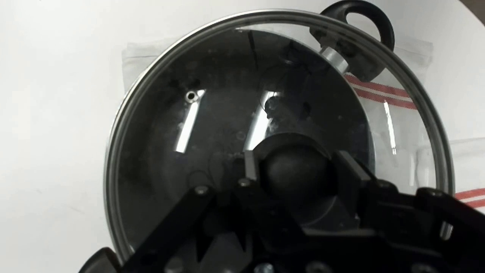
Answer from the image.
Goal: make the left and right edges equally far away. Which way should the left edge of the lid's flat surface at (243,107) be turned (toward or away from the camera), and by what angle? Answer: turn it 4 degrees away from the camera
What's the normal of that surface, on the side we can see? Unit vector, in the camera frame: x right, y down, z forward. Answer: x=0.07, y=-0.05, z=-1.00
